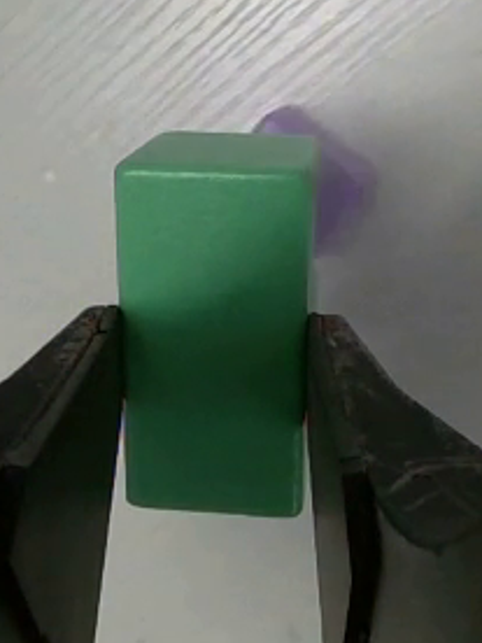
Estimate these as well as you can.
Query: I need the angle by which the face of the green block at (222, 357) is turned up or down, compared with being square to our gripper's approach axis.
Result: 31° up
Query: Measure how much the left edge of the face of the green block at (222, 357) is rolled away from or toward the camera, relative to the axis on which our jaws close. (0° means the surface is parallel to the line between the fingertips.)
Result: 5° away from the camera
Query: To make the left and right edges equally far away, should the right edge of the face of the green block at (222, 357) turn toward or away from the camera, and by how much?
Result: Turn it 8° away from the camera
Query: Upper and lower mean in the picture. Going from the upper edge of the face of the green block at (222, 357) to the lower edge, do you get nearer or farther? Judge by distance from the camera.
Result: Farther
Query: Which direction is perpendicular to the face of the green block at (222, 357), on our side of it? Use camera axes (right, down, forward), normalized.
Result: [-0.11, 0.42, -0.90]
